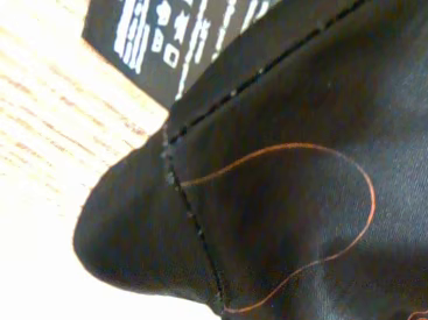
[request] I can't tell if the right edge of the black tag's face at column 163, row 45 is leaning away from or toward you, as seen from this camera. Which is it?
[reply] Toward me.
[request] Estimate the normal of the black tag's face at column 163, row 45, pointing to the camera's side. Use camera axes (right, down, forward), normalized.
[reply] [-0.40, 0.30, -0.86]
